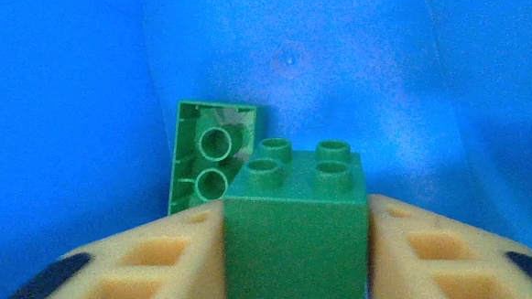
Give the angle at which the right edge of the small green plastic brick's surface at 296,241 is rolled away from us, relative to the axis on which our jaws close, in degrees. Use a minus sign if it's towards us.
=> -4
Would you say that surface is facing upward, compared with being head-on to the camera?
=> No.
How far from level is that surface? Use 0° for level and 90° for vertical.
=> 12 deg.
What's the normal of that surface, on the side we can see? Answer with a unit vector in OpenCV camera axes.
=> x=-0.14, y=0.31, z=-0.94
